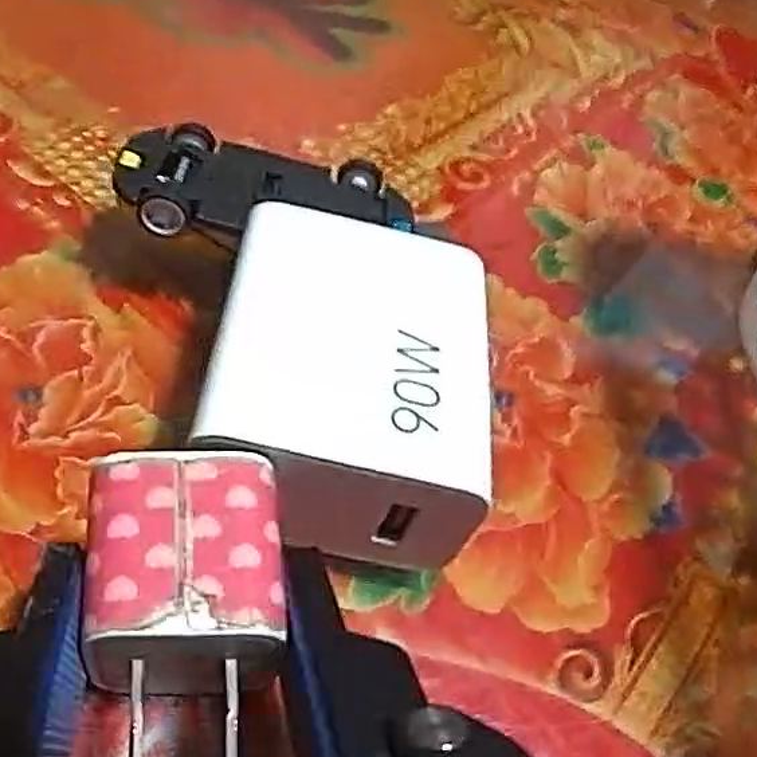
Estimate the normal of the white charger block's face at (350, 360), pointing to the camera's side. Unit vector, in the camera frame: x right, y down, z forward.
x=0.27, y=-0.62, z=-0.74
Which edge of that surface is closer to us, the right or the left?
Left.
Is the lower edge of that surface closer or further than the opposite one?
Closer.
